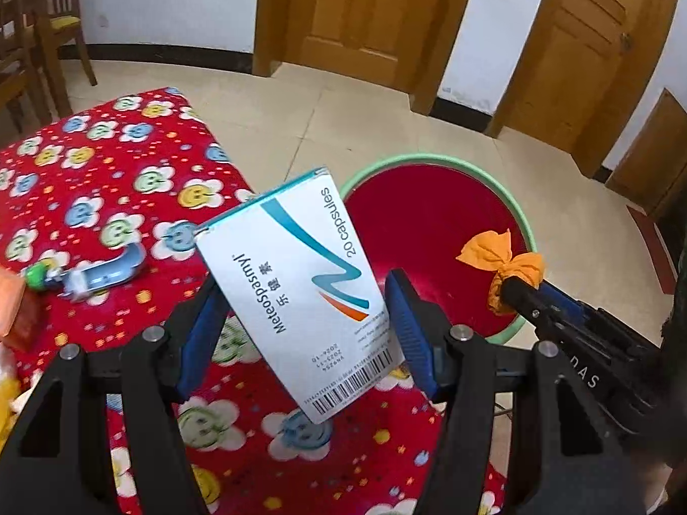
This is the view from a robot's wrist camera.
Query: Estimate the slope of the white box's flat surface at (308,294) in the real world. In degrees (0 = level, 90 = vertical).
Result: 43 degrees
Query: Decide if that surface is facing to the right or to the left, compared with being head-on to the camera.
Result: To the right
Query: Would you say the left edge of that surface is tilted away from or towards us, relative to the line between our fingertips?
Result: Towards us
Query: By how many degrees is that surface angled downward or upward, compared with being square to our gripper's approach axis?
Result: Upward by 18 degrees
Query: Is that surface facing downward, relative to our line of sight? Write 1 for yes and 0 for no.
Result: 1
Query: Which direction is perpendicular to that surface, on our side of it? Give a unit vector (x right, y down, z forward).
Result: x=0.47, y=0.15, z=-0.87
